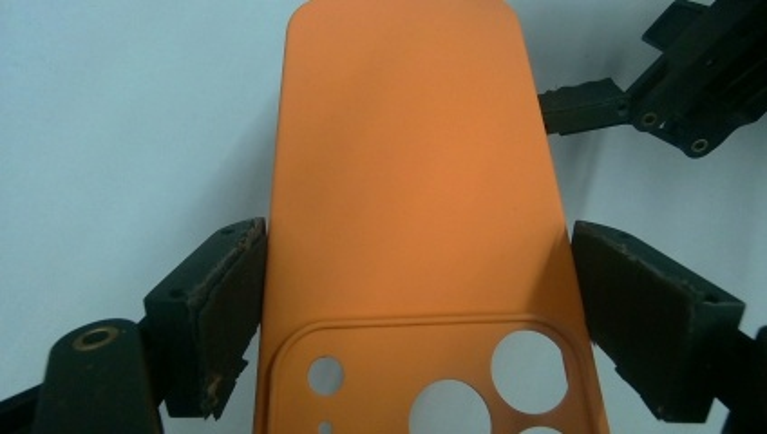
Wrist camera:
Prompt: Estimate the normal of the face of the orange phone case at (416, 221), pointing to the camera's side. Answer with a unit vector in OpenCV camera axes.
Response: [0.01, -0.38, -0.92]

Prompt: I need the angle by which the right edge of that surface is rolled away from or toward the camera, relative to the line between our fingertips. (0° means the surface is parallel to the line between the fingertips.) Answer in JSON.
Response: {"direction": "none", "degrees": 0}

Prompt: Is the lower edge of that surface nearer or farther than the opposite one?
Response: Nearer

